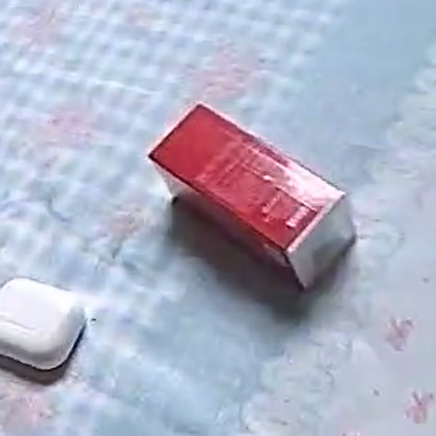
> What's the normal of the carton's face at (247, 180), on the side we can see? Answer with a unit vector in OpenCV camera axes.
(-0.30, -0.50, -0.81)
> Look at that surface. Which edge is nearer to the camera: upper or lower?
lower
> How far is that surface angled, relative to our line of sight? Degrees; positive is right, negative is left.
-19
